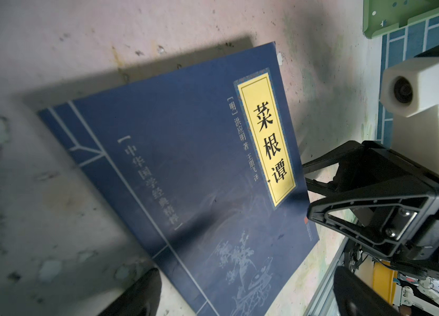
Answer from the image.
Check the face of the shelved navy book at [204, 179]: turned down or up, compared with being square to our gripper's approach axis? Up.
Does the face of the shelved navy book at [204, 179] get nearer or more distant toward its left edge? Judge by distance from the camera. Nearer.
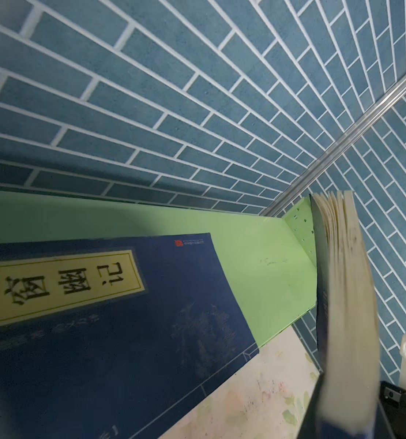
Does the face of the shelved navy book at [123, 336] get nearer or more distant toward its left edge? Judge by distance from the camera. Nearer.
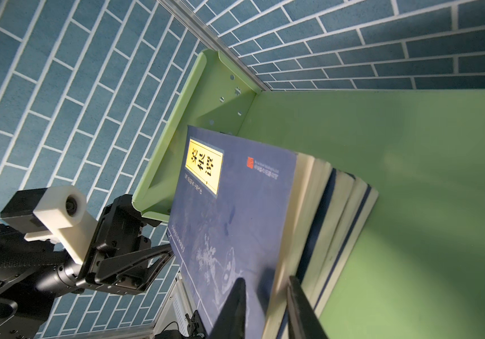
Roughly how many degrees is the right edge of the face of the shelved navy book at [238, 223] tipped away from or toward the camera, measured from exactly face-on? 58 degrees toward.
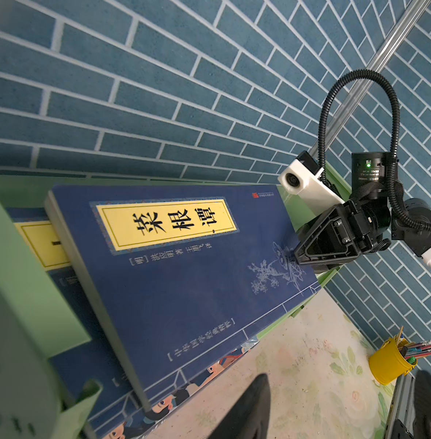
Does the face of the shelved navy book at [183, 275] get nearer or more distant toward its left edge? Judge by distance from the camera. Nearer.
